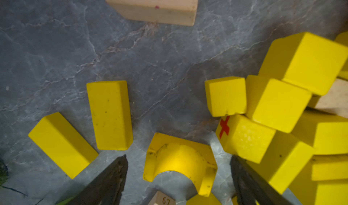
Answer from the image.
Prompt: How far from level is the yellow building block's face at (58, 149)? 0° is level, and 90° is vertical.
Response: 1°

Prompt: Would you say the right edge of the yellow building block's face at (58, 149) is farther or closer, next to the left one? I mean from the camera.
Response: Closer

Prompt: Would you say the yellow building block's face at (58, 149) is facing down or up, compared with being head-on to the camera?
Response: Down

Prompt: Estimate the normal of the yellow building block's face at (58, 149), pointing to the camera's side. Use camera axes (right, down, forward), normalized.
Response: x=-0.08, y=0.27, z=-0.96

